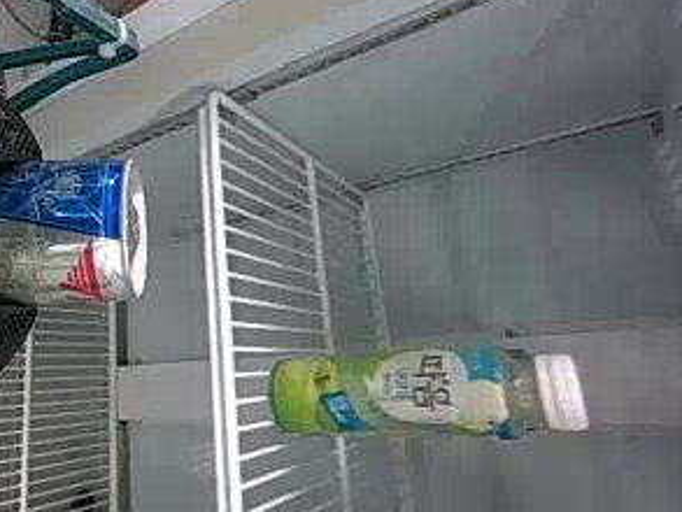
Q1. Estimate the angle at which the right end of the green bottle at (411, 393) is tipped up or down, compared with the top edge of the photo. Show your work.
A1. Ends: right (580, 388); left (271, 397)
Result: up by 2 degrees

